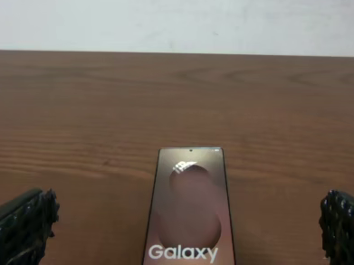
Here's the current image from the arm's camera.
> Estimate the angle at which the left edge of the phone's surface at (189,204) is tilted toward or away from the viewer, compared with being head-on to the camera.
1° away from the viewer
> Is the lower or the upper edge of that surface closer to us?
the lower edge
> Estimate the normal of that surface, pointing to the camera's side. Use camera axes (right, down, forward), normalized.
x=-0.03, y=-0.78, z=-0.63
